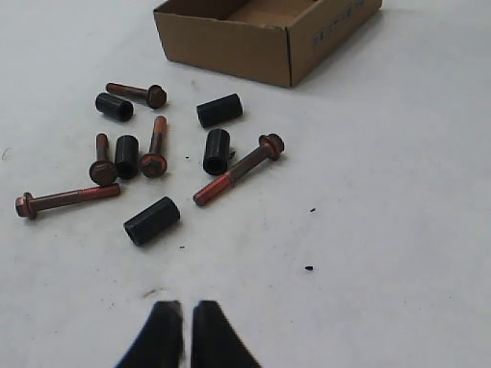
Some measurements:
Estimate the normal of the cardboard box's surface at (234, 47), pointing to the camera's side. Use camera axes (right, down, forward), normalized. (-0.57, 0.62, -0.54)
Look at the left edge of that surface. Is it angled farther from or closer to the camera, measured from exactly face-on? farther from the camera
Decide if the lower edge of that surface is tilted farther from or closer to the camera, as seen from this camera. farther from the camera
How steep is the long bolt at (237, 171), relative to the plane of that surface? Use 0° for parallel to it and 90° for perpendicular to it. 77°
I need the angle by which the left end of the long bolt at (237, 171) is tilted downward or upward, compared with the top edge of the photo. 37° downward
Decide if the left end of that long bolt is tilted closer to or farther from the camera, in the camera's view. closer to the camera
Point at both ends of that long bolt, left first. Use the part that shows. (195, 203) and (281, 138)
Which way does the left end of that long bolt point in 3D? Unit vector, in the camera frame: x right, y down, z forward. (-0.73, 0.56, -0.39)
